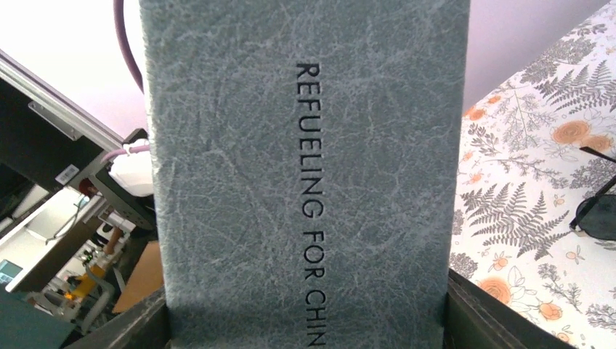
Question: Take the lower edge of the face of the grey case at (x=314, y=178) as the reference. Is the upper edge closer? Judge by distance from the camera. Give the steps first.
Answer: Normal (right, down, forward): (0.06, 0.17, -0.98)
Result: yes

